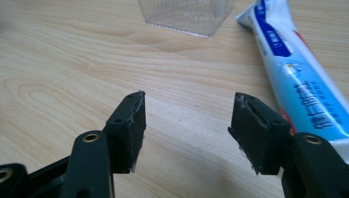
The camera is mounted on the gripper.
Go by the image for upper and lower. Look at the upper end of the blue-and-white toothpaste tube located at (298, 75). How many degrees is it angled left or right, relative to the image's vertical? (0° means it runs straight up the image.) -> 29° left.
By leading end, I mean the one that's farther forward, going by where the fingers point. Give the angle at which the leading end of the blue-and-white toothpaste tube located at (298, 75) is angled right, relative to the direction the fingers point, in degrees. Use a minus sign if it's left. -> 2
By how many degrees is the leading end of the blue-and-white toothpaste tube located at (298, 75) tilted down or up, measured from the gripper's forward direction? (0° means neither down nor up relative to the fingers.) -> 35° up.
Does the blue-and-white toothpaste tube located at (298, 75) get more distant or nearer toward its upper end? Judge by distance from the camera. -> More distant.
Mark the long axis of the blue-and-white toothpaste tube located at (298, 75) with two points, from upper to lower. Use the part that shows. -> (257, 0) and (346, 164)
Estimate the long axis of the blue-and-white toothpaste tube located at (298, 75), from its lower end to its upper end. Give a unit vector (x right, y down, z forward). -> x=0.03, y=-0.80, z=0.60
